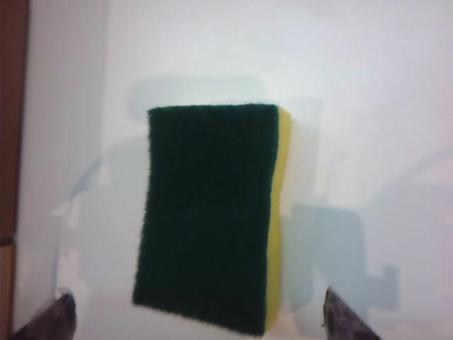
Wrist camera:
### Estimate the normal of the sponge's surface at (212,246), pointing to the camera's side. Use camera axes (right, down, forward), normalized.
[-0.38, -0.09, -0.92]

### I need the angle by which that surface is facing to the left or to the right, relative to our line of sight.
Left by 25 degrees

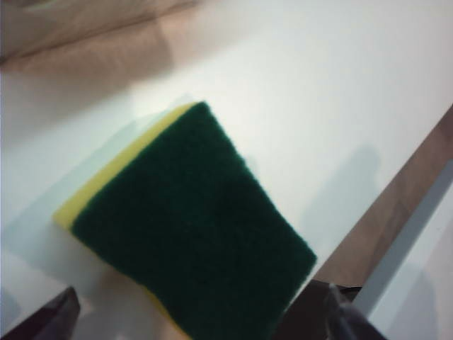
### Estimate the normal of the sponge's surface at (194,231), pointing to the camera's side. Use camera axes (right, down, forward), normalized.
[0.58, -0.02, -0.82]

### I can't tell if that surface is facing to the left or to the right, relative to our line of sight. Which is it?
Right

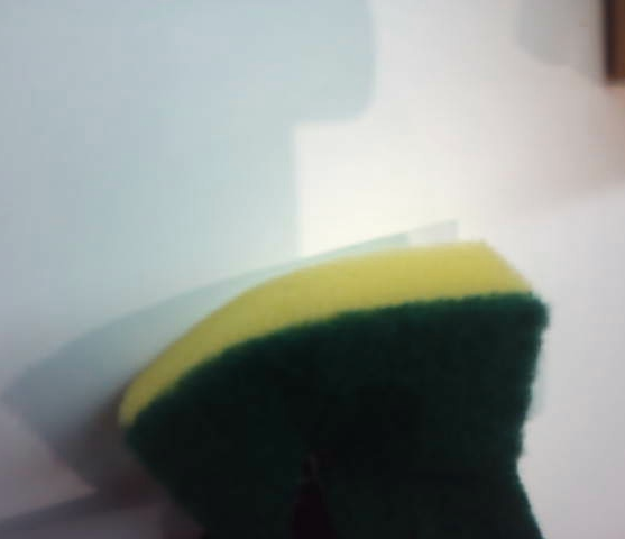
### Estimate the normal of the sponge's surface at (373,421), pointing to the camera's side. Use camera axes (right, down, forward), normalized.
[0.34, 0.16, -0.93]

